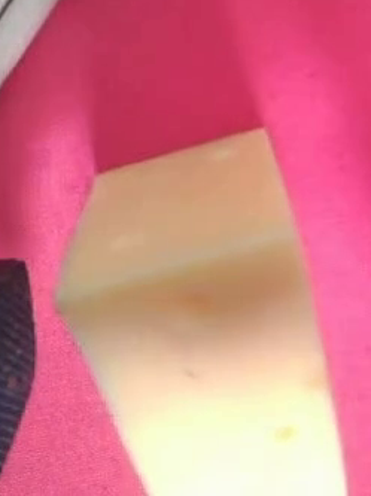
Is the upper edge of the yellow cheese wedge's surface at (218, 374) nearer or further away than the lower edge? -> nearer
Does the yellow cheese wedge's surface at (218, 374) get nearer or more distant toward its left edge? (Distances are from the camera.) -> nearer
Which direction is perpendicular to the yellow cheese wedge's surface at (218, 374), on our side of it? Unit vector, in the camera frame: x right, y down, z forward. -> [0.11, 0.64, -0.76]
